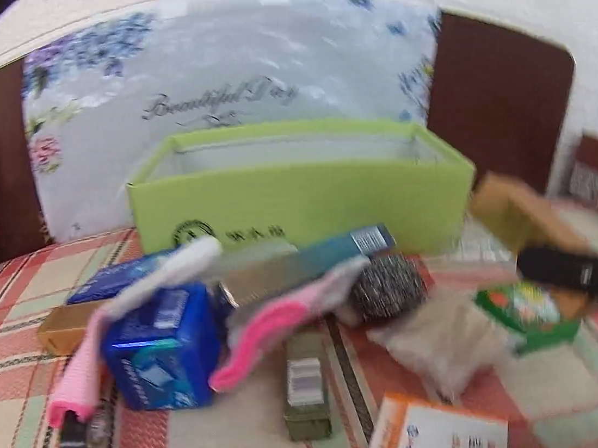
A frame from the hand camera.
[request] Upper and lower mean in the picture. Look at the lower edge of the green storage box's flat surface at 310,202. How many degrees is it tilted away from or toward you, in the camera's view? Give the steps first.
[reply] Normal (right, down, forward): [0.08, 0.43, -0.90]
Result: 22 degrees away.
